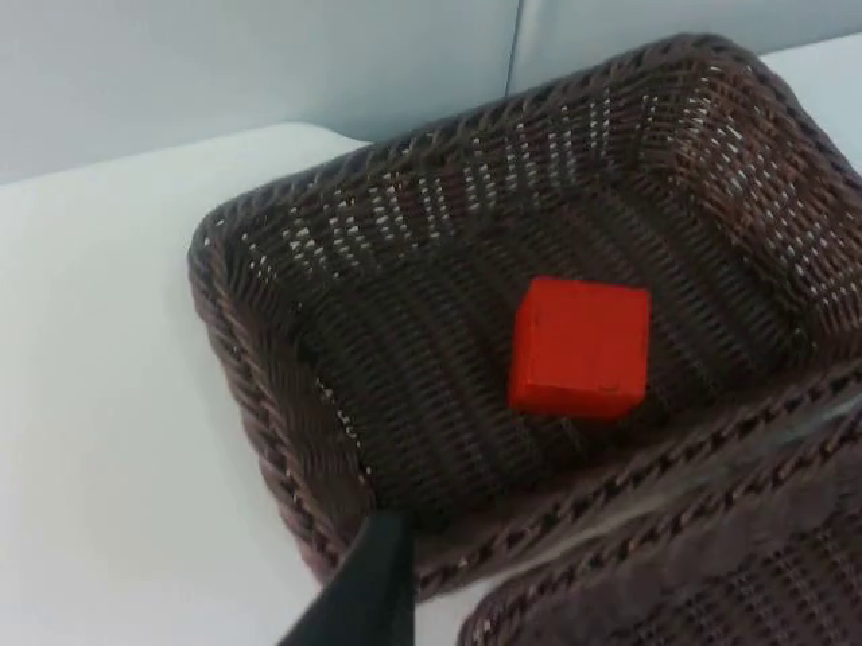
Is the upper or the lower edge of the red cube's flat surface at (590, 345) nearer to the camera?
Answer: the lower edge
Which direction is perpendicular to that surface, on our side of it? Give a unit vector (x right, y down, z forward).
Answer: (0.05, -0.34, -0.94)
